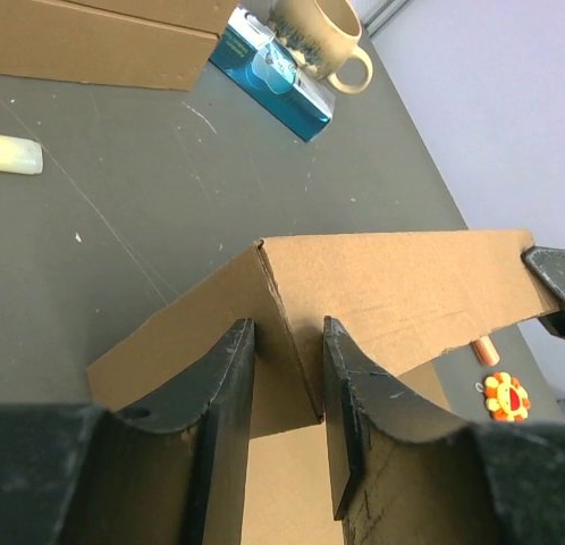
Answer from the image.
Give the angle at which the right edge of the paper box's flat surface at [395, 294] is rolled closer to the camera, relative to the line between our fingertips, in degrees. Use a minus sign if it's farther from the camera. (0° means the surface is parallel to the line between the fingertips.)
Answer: -39
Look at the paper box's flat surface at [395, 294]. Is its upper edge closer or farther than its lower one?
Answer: farther
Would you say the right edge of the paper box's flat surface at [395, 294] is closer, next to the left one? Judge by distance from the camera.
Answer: no
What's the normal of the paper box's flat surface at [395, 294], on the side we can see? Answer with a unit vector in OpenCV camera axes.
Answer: (0.62, -0.36, -0.70)
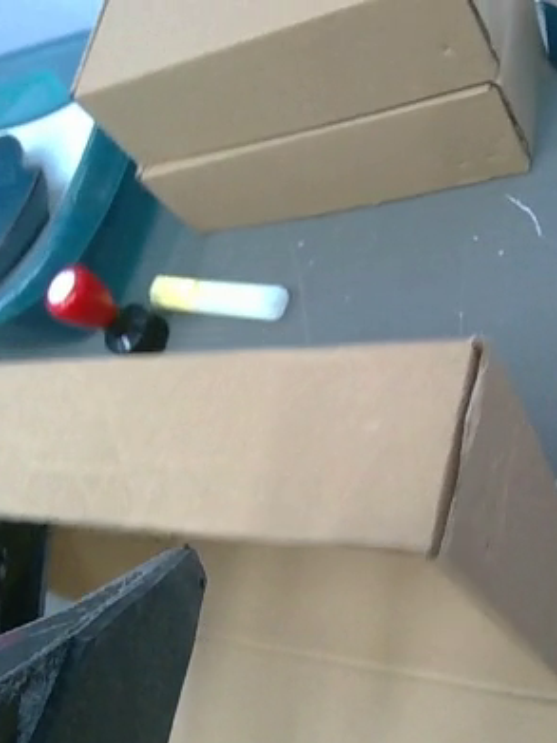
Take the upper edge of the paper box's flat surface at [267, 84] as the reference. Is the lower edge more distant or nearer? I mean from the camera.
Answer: more distant
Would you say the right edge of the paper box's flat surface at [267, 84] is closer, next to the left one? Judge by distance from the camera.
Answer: yes
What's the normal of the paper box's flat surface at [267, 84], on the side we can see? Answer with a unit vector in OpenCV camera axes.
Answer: (-0.27, 0.85, -0.45)
